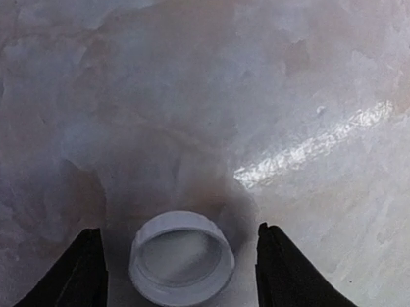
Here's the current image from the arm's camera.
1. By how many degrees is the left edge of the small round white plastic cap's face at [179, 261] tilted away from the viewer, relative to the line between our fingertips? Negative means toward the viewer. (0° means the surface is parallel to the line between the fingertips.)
-6
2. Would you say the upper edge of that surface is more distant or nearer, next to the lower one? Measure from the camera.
Nearer.
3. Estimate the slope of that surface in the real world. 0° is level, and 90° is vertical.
0 degrees.
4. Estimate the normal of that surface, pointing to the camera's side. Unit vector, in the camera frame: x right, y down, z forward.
[0.18, 0.25, -0.95]
